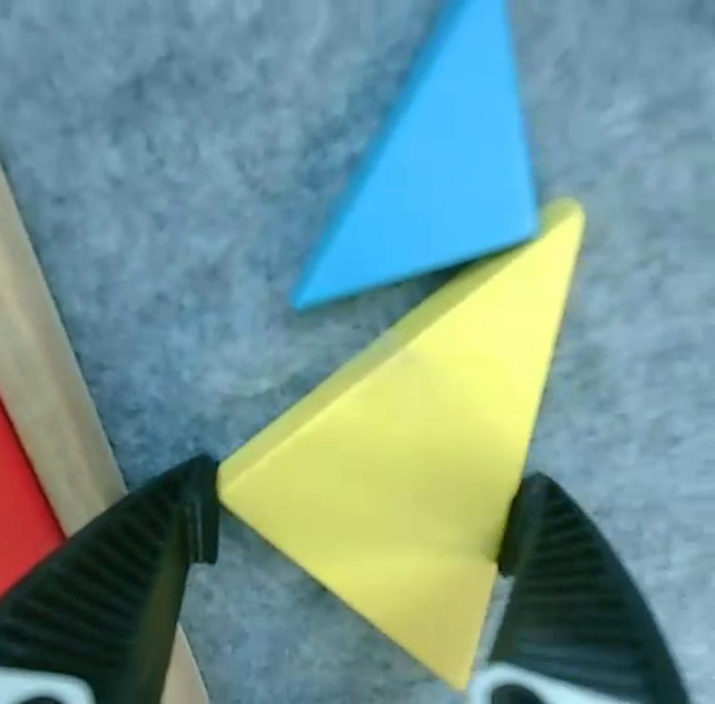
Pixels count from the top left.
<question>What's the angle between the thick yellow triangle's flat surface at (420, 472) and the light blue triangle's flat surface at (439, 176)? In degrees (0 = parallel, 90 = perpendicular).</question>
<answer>2 deg</answer>
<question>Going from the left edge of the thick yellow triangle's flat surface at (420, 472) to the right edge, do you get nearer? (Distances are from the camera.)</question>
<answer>No</answer>
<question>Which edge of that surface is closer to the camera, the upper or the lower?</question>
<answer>The upper edge</answer>
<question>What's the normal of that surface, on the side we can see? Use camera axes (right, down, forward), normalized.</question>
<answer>[0.14, 0.44, -0.89]</answer>
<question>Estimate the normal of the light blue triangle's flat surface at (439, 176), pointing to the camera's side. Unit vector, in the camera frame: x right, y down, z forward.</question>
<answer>[0.13, 0.40, -0.91]</answer>
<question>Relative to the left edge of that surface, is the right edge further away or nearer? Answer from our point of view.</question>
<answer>Further away</answer>
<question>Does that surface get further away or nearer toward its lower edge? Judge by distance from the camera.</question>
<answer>Further away</answer>
